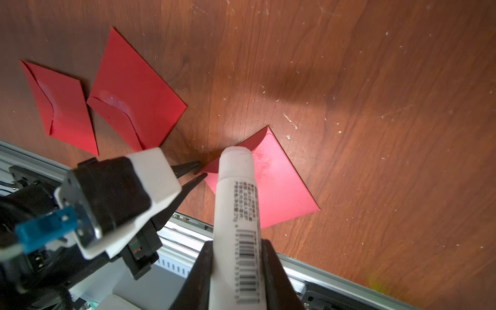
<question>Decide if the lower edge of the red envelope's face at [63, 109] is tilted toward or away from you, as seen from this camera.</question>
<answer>Away.</answer>
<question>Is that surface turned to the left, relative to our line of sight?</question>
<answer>Yes.</answer>
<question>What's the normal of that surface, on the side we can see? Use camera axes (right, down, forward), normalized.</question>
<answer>[-0.24, 0.43, -0.87]</answer>
